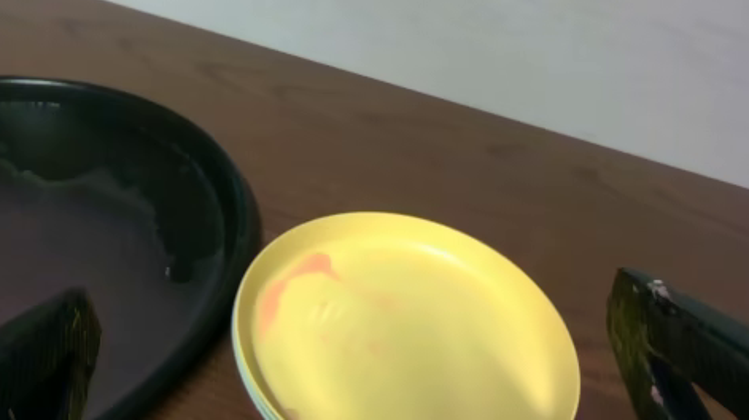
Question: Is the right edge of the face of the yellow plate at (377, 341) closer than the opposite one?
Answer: no

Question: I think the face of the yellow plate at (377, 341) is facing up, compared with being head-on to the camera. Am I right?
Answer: yes

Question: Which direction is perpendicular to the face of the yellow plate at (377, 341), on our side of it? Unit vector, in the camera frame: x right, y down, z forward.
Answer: [0.19, -0.76, -0.62]

